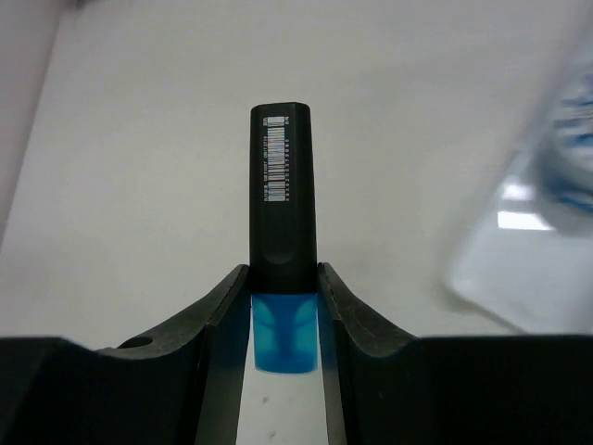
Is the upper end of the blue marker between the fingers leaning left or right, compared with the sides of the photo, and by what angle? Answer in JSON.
{"direction": "left", "degrees": 1}
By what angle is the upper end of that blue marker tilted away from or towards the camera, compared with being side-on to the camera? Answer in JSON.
{"direction": "away", "degrees": 5}
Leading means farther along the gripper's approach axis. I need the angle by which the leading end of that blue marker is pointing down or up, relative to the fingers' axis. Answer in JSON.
{"direction": "up", "degrees": 34}
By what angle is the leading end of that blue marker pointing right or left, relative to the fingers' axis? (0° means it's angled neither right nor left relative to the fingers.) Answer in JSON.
{"direction": "left", "degrees": 1}
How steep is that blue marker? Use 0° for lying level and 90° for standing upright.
6°
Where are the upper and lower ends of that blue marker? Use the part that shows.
<280, 103> and <285, 373>
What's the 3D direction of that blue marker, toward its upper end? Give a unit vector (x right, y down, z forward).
[-0.02, -0.99, 0.11]
